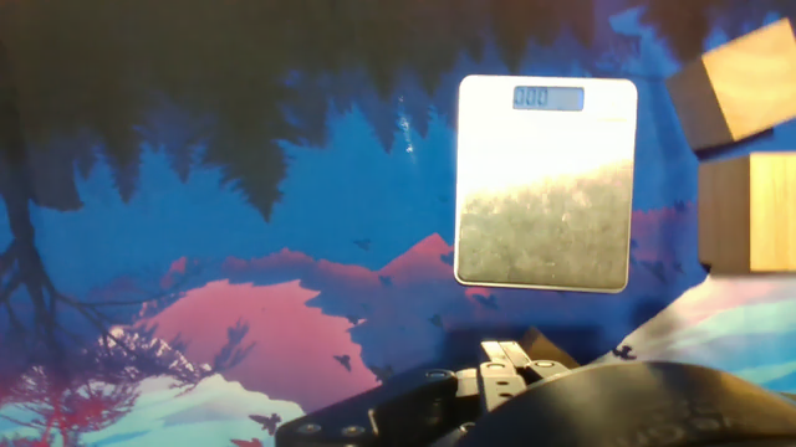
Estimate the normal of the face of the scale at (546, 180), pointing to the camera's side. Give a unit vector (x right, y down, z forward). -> [-0.05, 0.02, -1.00]
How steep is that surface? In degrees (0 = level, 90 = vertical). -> 1°
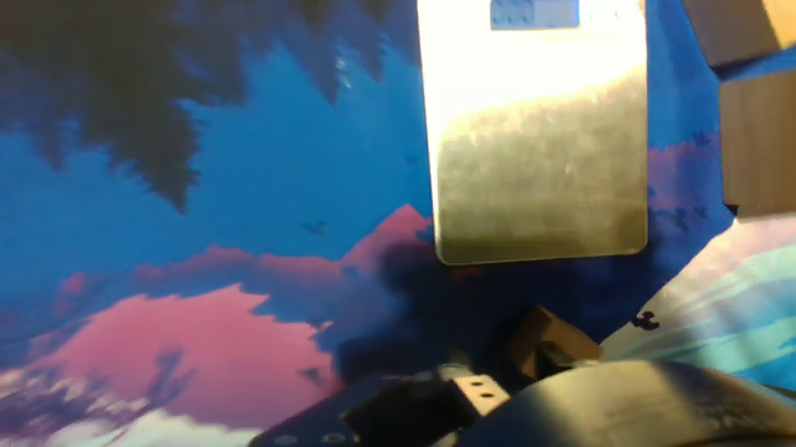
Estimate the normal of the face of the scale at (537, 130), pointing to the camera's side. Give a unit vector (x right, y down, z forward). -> [0.06, 0.14, -0.99]
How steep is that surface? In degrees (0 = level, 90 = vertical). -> 1°
